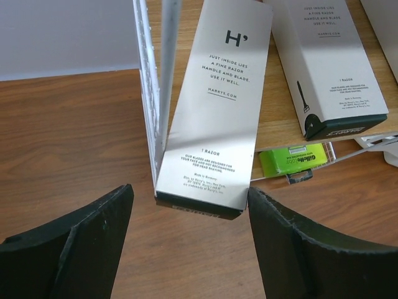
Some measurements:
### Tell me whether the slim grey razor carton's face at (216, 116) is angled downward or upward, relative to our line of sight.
upward

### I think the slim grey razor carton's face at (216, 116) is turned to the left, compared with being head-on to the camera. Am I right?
no

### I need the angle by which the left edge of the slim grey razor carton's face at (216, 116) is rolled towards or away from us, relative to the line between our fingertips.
towards us by 9 deg

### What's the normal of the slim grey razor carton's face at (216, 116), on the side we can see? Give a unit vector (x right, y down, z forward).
[0.15, -0.29, -0.94]

